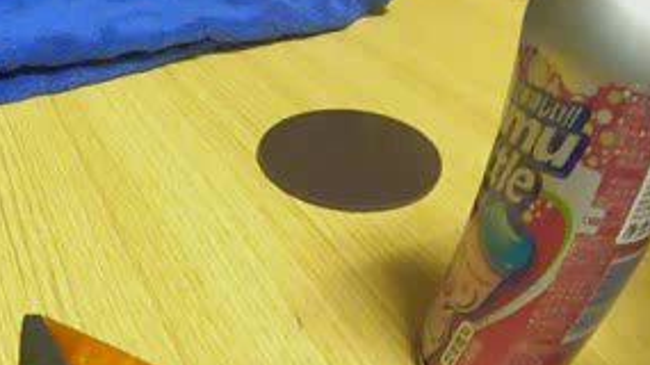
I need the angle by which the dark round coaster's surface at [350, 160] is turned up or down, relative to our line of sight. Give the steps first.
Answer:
Normal (right, down, forward): x=0.12, y=-0.78, z=-0.61
Result: 54° up
